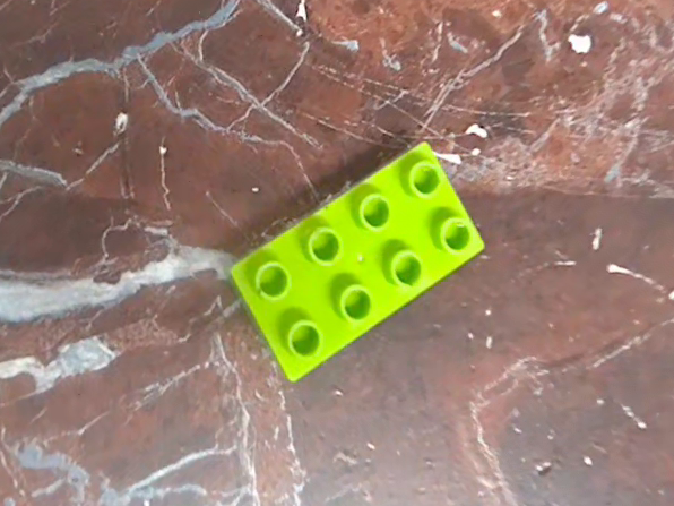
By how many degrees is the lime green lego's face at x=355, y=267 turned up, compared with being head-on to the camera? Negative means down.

1

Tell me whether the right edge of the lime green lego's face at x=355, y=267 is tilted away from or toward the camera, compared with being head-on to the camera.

Away from the camera.

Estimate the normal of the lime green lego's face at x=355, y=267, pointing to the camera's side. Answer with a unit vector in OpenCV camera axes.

[0.27, -0.03, -0.96]

